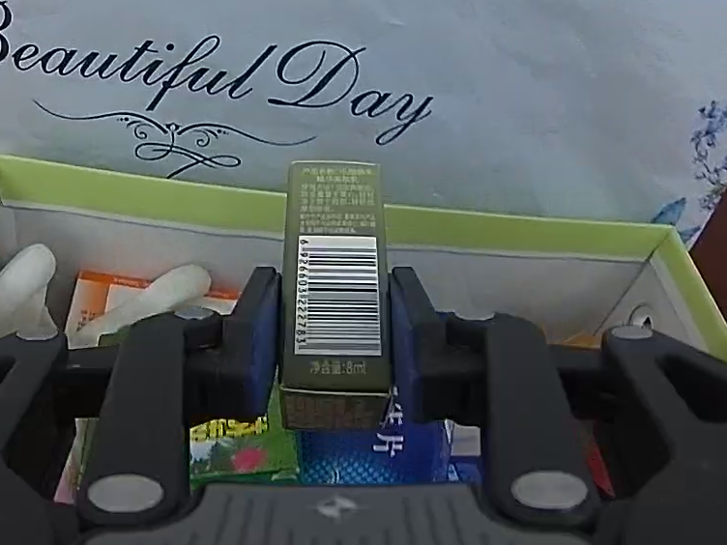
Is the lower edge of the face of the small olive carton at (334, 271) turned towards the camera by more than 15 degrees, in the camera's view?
Yes
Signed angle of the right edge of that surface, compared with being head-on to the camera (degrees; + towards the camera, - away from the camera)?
0
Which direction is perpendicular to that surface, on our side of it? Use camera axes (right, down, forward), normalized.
(0.04, -0.53, -0.85)
